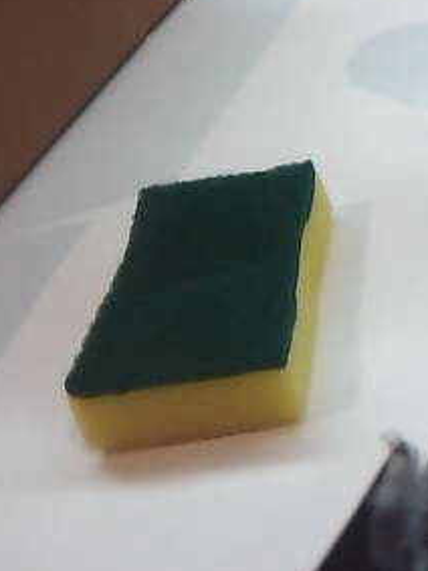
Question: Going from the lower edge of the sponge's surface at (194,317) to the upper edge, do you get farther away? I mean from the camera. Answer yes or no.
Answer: yes

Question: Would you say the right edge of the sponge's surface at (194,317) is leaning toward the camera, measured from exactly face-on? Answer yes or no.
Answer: yes

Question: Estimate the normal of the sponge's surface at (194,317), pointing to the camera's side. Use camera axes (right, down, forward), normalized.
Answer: x=-0.31, y=-0.70, z=-0.64

